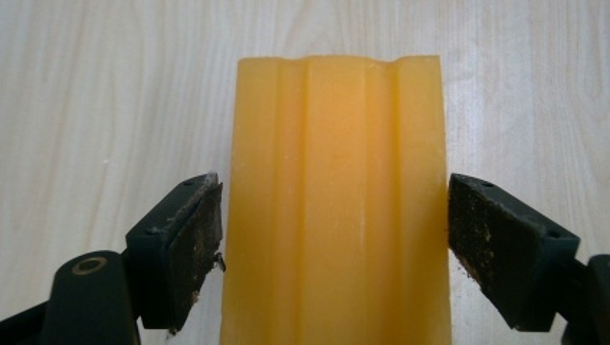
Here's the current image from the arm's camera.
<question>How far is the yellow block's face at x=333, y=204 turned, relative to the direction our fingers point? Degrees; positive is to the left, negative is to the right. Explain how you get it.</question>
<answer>Normal (right, down, forward): (-0.05, -0.15, -0.99)
Fingers: (0.00, -0.32, 0.95)
Result: 4</answer>
